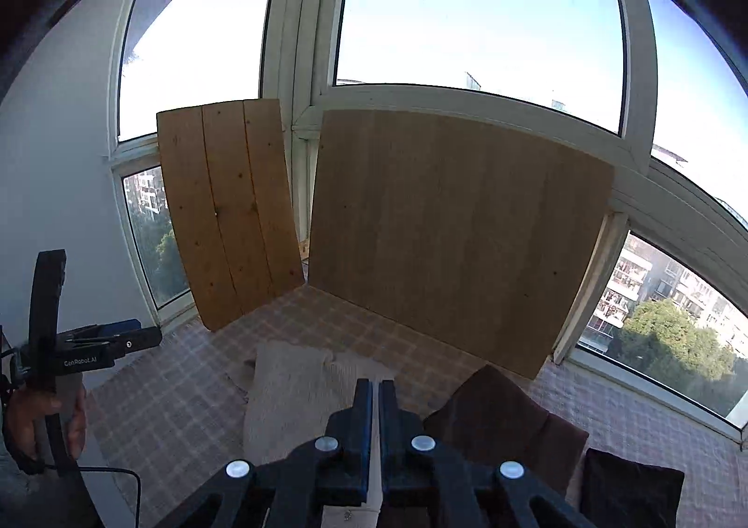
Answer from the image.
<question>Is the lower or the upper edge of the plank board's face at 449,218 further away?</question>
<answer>The lower edge.</answer>
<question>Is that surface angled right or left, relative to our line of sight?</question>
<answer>Left.</answer>
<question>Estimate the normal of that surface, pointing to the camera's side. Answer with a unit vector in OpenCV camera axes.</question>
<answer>x=-0.52, y=0.34, z=-0.79</answer>
